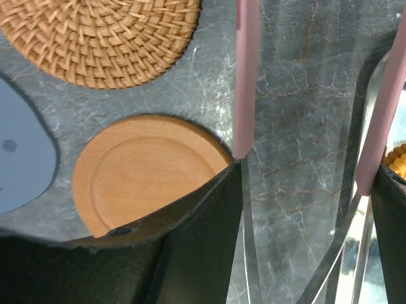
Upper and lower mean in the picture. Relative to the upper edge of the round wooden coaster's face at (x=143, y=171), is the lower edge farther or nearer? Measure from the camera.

Farther

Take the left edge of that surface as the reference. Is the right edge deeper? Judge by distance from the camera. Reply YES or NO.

NO

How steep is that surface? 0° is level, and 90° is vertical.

1 degree

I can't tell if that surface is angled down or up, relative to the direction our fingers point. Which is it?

Up

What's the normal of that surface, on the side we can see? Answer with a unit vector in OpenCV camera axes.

x=-0.24, y=0.29, z=-0.92

